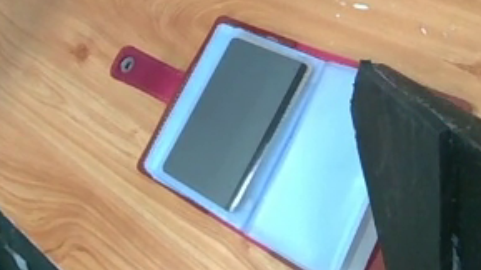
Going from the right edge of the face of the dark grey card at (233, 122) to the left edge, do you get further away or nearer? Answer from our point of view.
Further away
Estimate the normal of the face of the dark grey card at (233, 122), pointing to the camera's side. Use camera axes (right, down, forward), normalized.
[-0.47, -0.31, -0.82]
